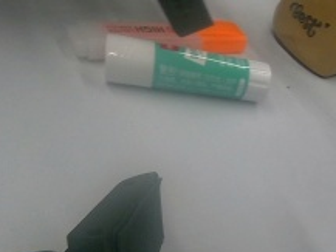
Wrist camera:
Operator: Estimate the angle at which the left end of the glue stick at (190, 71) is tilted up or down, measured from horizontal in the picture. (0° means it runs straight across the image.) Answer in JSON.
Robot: {"direction": "up", "degrees": 9}
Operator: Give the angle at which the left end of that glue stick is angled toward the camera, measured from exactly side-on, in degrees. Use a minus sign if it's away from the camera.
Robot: 10
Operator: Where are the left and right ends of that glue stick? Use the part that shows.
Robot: (105, 58) and (268, 84)
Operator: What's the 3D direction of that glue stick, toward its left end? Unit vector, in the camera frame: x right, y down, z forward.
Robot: (-0.99, -0.09, -0.12)
